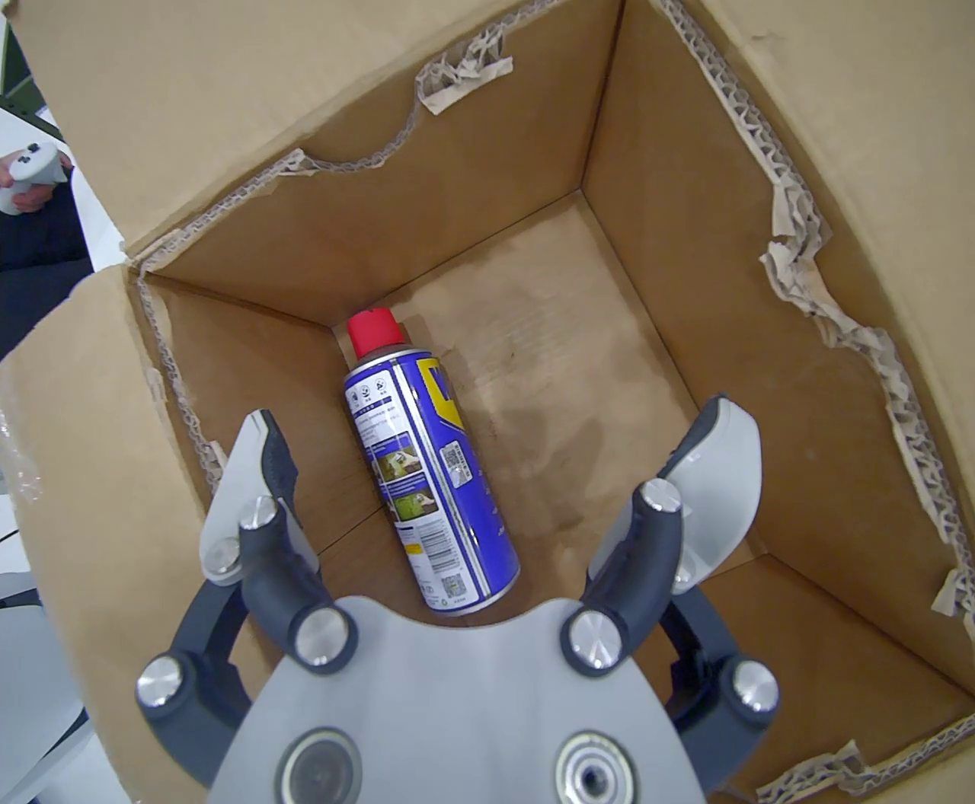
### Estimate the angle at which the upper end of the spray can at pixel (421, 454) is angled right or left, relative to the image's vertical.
20° left

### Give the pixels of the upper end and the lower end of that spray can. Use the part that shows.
(369, 309) and (477, 611)

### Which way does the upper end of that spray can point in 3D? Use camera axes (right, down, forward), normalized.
(-0.36, -0.93, 0.06)

